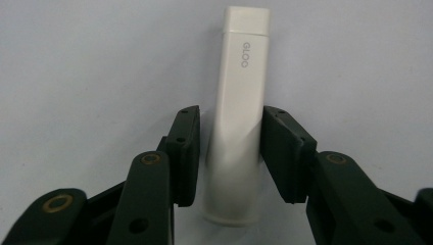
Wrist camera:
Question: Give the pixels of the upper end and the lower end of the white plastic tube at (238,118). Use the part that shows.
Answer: (248,8) and (228,225)

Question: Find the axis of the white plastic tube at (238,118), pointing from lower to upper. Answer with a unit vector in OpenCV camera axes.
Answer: x=0.09, y=-1.00, z=0.00

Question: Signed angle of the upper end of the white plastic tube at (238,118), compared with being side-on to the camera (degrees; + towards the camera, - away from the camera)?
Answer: -2

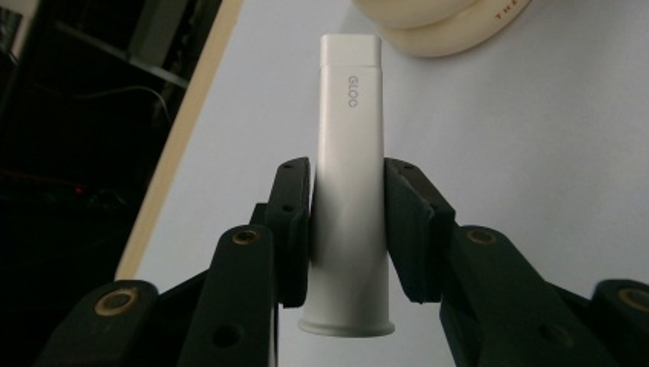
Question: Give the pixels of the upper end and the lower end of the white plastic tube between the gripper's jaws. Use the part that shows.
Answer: (351,35) and (344,336)

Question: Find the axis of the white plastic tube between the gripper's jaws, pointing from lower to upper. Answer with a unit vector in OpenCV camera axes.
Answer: x=0.04, y=-0.99, z=0.15

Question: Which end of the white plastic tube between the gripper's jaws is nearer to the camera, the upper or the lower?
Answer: The lower end.

